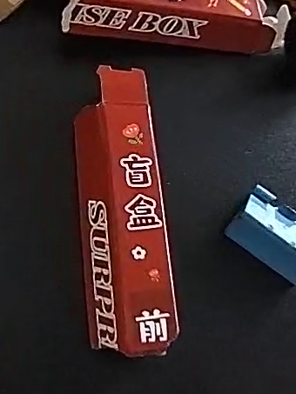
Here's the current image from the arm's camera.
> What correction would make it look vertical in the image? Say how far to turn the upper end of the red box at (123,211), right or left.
turn it 5° right
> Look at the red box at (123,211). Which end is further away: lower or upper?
upper
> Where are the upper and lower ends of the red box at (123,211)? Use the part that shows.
(110,64) and (136,357)
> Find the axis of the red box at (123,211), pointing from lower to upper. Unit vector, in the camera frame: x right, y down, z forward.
(-0.10, -0.95, 0.30)
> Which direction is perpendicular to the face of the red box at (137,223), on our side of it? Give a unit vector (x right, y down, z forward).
(0.28, -0.32, -0.91)
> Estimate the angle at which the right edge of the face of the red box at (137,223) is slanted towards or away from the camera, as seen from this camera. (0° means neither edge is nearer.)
16° away
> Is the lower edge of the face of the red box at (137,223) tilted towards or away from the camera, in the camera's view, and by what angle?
16° towards
